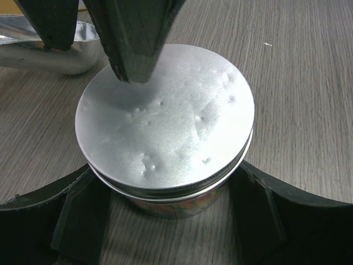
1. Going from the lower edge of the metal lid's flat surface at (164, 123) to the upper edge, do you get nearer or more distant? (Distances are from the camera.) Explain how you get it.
Normal (right, down, forward): [-0.06, -0.50, -0.87]
Result: More distant.
